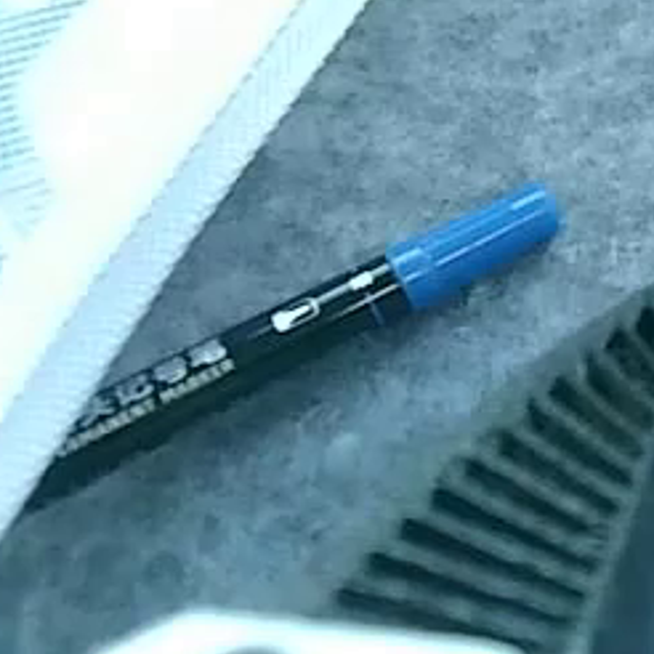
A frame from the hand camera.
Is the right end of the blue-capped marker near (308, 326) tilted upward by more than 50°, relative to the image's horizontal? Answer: No.
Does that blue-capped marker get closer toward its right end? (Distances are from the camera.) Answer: Yes.
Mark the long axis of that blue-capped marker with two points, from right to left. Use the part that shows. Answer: (554, 201) and (15, 476)
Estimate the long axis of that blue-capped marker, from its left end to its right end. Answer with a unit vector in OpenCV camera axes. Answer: [0.88, -0.45, -0.13]
